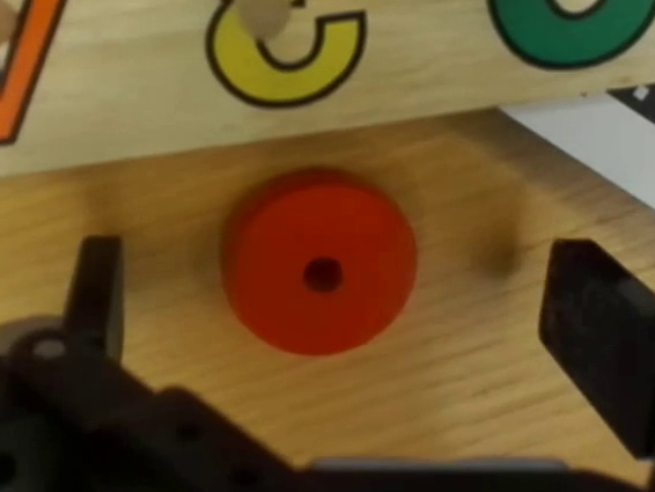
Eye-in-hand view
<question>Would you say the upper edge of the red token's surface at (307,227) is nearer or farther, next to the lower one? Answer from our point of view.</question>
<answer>Nearer.</answer>
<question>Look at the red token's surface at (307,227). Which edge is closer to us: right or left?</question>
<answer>Left.</answer>
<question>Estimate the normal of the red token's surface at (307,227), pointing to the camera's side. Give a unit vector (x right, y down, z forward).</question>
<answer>[0.19, 0.41, -0.89]</answer>
